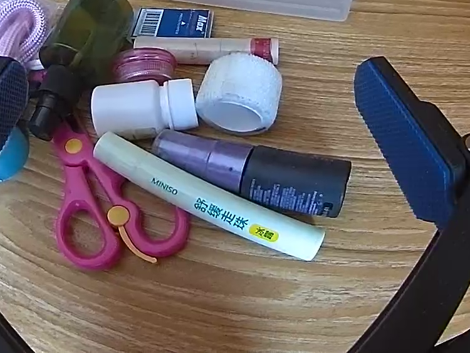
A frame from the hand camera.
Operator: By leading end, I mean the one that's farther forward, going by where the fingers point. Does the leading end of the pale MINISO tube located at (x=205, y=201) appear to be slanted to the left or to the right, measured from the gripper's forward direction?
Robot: to the left
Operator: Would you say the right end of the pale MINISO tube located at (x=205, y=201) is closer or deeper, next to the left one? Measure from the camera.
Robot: closer
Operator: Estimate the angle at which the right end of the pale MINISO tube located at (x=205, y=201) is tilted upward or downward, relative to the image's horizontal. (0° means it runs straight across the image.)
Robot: downward by 26 deg
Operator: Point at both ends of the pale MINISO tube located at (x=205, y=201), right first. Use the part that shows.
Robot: (x=319, y=247) and (x=97, y=141)
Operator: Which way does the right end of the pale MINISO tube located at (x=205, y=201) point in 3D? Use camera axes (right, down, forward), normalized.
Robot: [0.90, 0.43, -0.11]
